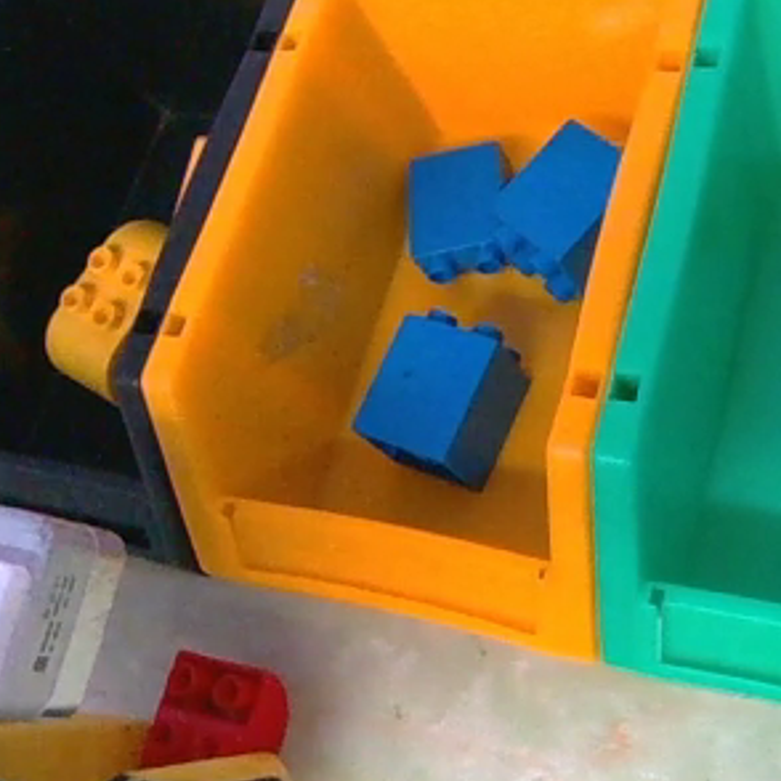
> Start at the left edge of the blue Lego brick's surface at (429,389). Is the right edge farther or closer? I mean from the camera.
Closer.
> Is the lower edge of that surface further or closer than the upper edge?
Closer.
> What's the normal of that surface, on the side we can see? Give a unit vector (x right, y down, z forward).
[-0.43, -0.36, -0.83]
